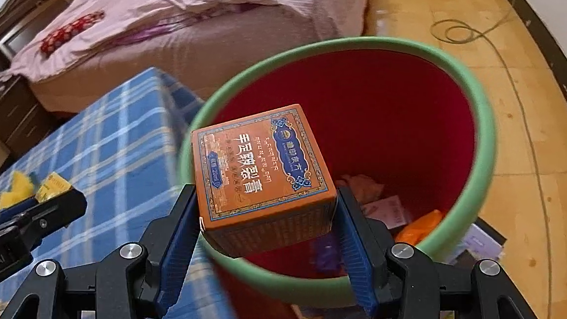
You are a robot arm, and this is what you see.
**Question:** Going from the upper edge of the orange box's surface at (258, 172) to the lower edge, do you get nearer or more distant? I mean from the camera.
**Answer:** nearer

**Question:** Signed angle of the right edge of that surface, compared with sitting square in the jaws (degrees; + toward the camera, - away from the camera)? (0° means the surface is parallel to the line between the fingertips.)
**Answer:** 5

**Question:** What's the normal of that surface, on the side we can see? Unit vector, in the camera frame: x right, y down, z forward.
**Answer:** (-0.05, -0.54, -0.84)

